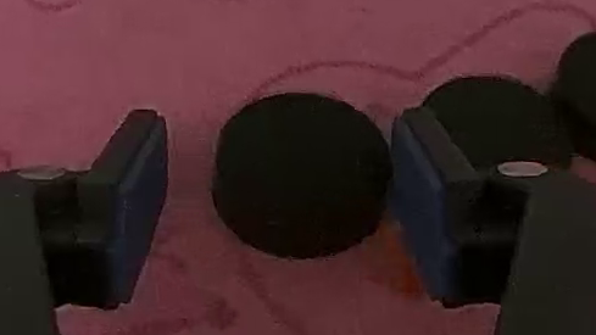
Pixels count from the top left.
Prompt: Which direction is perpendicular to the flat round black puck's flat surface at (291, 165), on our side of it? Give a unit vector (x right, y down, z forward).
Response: [0.04, -0.56, -0.83]

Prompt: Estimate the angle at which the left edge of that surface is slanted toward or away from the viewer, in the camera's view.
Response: 3 deg toward

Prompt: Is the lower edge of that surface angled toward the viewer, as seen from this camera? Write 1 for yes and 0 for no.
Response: 1

